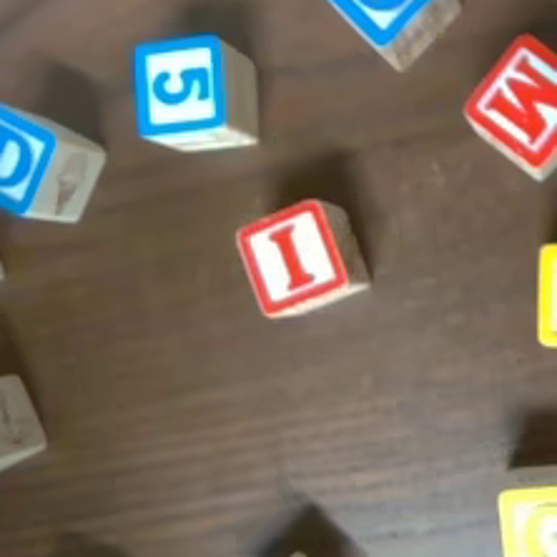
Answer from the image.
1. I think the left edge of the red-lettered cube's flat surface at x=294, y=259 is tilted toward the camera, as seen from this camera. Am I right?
nope
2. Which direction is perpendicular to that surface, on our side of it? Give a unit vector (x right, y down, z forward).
[-0.36, -0.01, -0.93]
